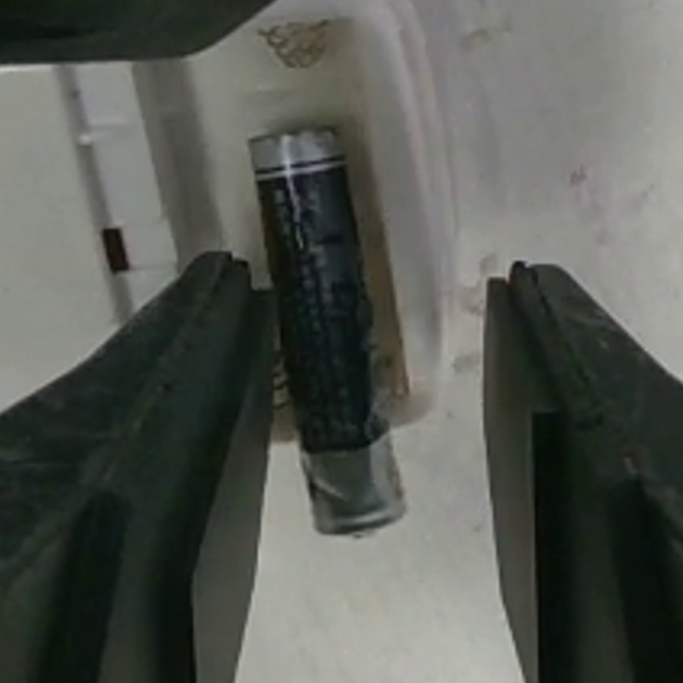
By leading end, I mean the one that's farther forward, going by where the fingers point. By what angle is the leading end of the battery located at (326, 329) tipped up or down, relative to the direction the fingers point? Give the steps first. Ends: upper (296, 131); lower (356, 534)
Axis, lower to upper (right, down, forward): x=-0.14, y=-0.95, z=-0.29
Fingers: x=0.02, y=-0.86, z=0.51
Result: 48 deg up
